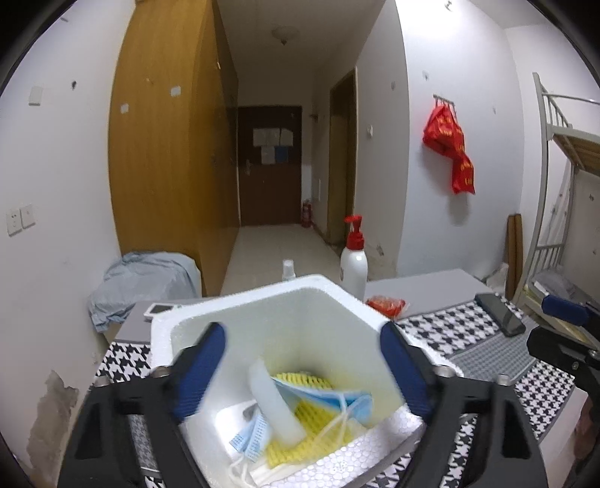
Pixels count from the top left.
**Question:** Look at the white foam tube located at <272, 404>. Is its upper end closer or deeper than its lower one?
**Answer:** deeper

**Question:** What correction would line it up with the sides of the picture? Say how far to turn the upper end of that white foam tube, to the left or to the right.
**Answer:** turn it 26° to the right

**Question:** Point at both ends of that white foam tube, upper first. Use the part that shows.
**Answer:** <252, 361> and <294, 446>

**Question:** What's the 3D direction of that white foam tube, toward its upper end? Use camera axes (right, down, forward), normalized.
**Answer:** (-0.44, -0.42, 0.79)

